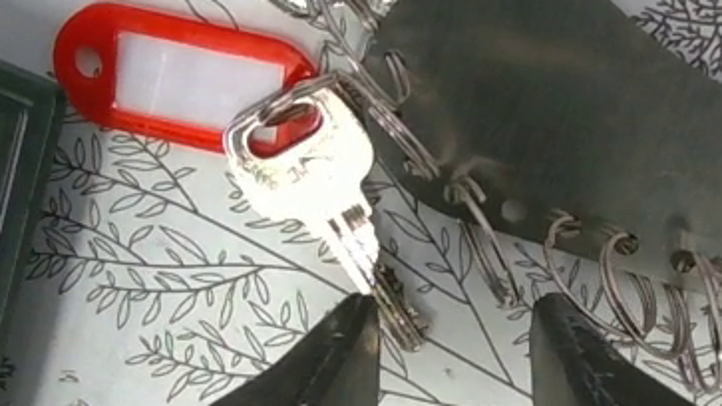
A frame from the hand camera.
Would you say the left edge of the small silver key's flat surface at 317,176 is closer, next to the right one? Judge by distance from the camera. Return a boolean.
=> false
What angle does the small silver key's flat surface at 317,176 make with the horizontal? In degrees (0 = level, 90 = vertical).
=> 4 degrees
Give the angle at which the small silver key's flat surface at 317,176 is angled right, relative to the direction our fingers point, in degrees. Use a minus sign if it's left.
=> -2
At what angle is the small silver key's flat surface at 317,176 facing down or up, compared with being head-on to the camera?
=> down by 14 degrees
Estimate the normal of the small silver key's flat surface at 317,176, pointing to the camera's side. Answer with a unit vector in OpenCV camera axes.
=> (-0.14, 0.27, -0.95)
